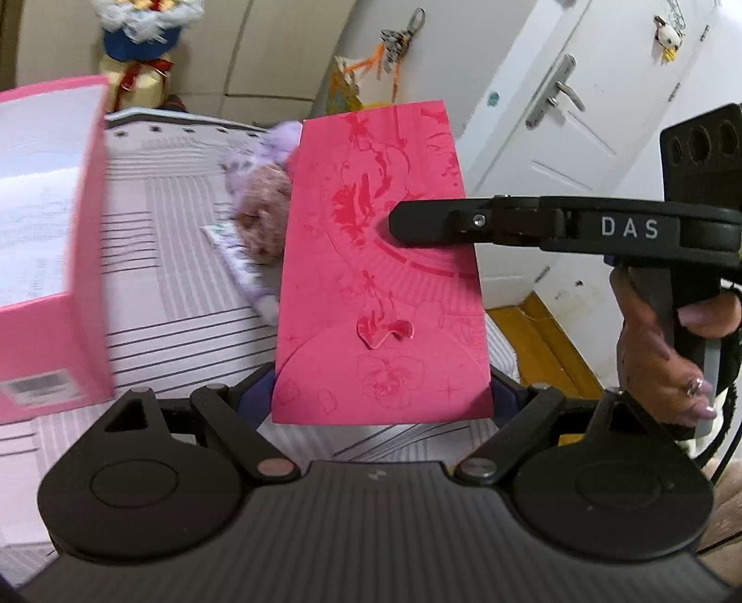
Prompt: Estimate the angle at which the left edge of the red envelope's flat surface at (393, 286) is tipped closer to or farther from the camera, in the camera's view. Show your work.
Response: Normal (right, down, forward): x=-0.17, y=-0.25, z=-0.95
Result: 7° farther

